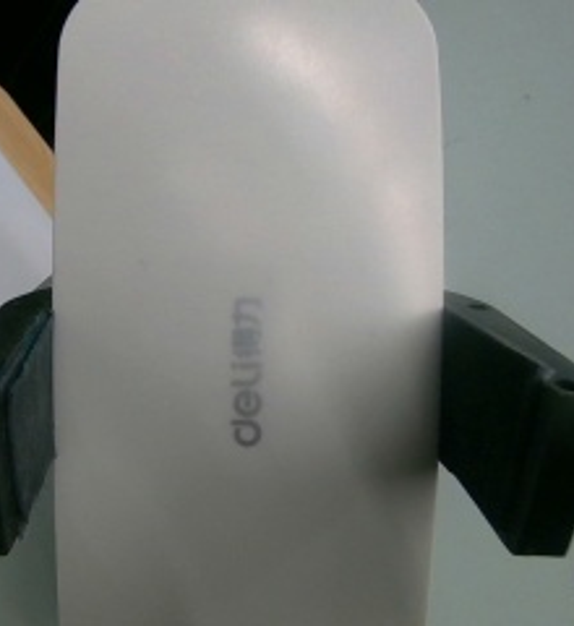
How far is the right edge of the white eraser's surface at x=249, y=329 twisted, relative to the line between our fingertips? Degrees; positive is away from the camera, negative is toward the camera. 0
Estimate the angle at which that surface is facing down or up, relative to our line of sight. 2 degrees down
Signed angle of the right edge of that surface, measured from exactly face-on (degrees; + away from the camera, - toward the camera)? 6
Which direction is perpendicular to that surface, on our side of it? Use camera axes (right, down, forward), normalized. (0.16, 0.01, -0.99)
